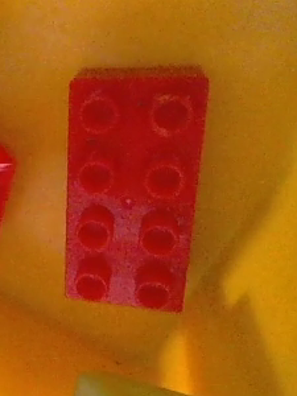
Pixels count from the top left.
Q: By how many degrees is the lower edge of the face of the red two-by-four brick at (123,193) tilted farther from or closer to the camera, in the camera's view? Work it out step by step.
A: Normal (right, down, forward): x=-0.02, y=0.30, z=-0.95
Result: 17° farther from the camera
